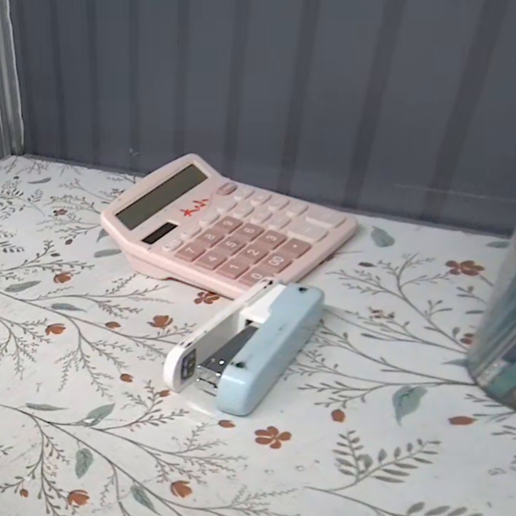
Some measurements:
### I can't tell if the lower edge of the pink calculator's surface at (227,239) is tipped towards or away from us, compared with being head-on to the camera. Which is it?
Towards.

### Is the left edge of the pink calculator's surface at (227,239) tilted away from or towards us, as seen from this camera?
Towards.

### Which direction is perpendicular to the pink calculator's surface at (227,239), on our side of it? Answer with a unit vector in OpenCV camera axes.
[0.15, -0.83, -0.54]

